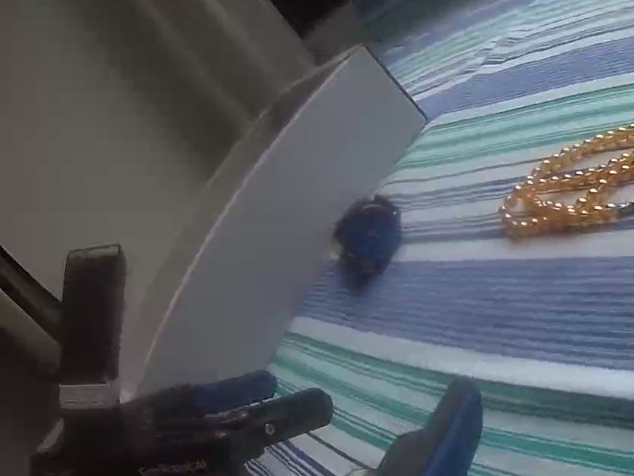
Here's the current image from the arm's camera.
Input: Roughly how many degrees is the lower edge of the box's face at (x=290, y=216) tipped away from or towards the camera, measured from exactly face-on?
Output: Away by 6°.
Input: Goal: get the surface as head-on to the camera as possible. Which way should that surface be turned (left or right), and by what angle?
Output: Turn it left by 14°.
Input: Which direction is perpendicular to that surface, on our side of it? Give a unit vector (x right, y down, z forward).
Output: (0.30, 0.13, -0.94)
